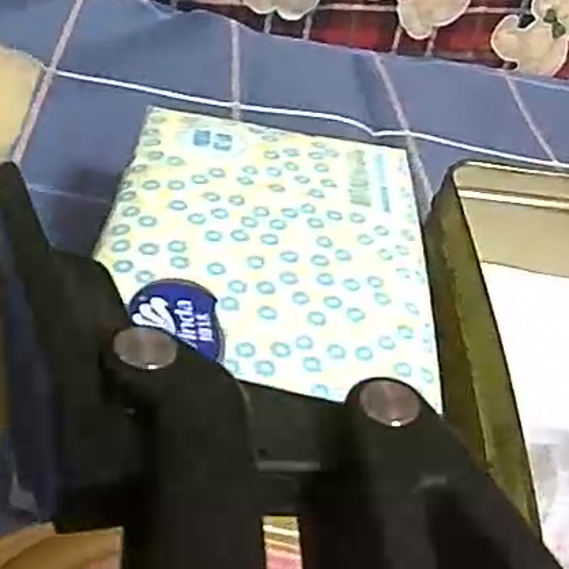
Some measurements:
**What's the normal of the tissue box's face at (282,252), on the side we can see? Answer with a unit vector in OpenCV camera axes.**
x=0.27, y=-0.74, z=-0.62

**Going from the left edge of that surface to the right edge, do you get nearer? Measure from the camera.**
no

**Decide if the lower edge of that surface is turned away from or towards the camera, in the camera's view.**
towards the camera

